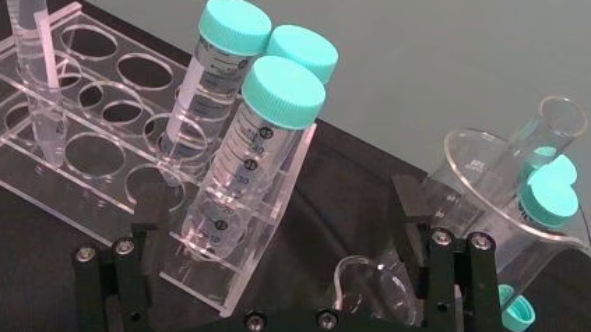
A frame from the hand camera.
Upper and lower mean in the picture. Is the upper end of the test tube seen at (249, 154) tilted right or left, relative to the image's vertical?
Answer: Right
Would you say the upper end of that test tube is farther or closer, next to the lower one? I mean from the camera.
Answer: Closer
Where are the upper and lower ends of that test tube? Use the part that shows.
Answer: (297, 63) and (198, 252)
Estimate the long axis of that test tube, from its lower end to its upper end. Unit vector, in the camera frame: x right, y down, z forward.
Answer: [0.41, -0.69, -0.60]
